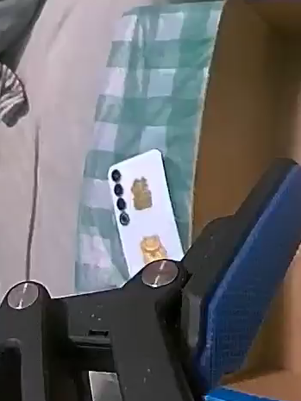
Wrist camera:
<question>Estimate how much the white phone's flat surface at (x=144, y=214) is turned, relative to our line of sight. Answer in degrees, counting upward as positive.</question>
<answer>6</answer>
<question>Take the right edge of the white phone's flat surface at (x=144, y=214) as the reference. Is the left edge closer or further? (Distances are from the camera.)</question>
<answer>further</answer>
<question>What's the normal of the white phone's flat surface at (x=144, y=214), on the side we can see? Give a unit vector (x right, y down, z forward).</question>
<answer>x=-0.61, y=-0.10, z=-0.79</answer>
